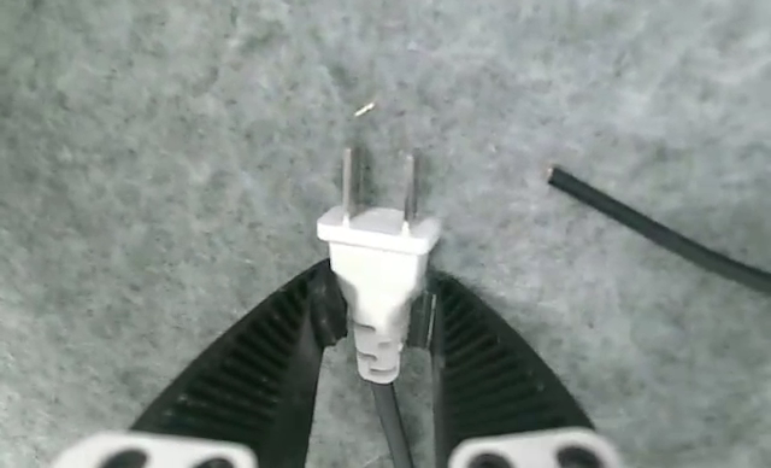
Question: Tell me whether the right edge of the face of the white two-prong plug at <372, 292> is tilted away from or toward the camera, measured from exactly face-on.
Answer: toward

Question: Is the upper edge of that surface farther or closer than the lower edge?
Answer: closer

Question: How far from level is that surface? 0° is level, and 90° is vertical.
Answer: 1 degree

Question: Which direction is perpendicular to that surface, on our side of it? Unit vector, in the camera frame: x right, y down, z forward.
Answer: [-0.25, 0.47, -0.85]

